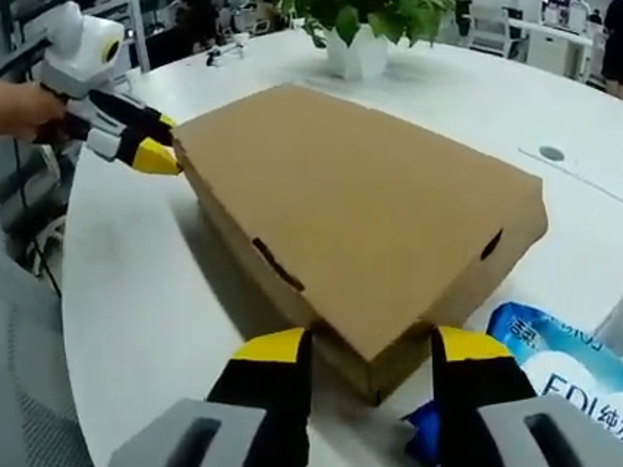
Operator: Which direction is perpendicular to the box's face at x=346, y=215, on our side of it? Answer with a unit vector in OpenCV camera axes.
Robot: x=-0.17, y=-0.70, z=-0.69
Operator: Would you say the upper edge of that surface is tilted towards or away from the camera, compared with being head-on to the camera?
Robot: away
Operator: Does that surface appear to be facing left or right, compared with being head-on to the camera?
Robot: left
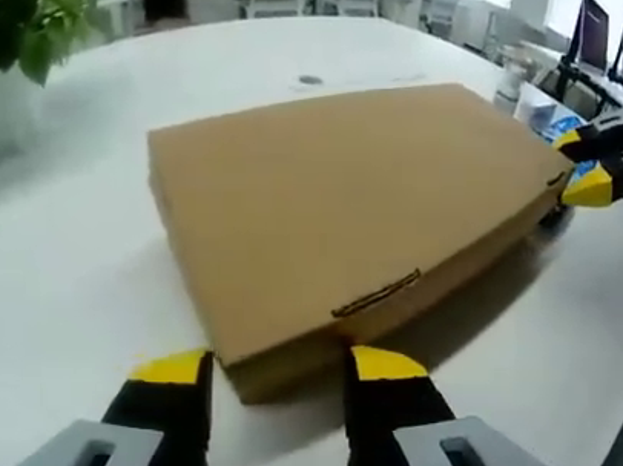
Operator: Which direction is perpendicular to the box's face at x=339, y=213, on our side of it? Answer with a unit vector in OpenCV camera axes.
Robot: x=0.10, y=-0.65, z=-0.75
